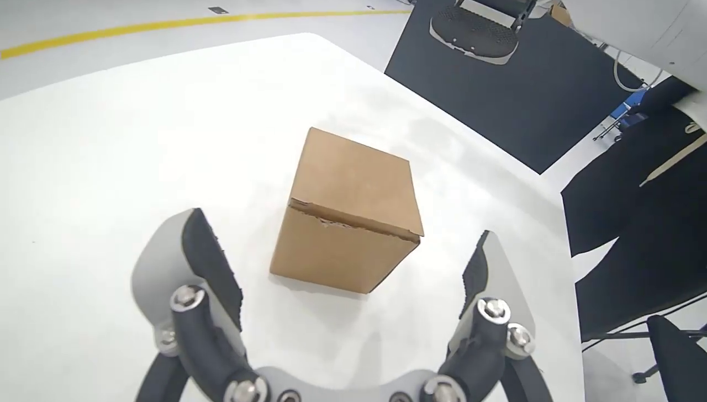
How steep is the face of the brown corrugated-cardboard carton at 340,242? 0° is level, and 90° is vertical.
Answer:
87 degrees
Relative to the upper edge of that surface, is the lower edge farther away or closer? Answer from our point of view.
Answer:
farther away
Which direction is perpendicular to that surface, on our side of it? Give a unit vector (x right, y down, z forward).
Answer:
x=-0.04, y=0.70, z=-0.71
